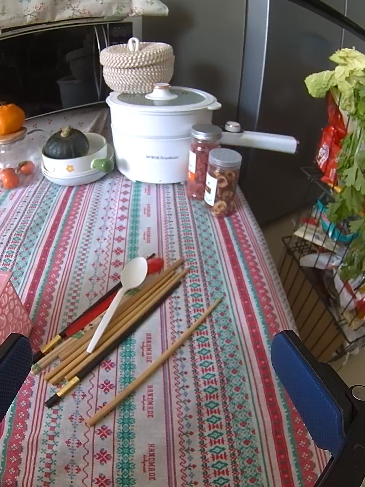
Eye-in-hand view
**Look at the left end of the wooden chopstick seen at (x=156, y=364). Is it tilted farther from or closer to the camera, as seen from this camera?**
Closer to the camera.

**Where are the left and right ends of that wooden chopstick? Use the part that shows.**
(x=88, y=425) and (x=221, y=297)

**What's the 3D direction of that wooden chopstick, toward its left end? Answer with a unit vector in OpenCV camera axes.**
[-0.62, 0.47, -0.63]

